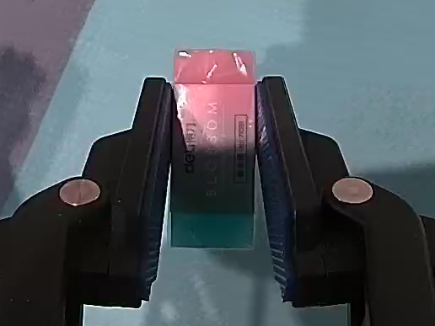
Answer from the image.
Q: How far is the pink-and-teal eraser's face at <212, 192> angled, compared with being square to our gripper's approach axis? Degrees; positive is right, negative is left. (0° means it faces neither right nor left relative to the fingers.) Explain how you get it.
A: Normal (right, down, forward): x=0.02, y=0.27, z=-0.96
Fingers: x=-0.01, y=-0.61, z=0.80
Result: 1
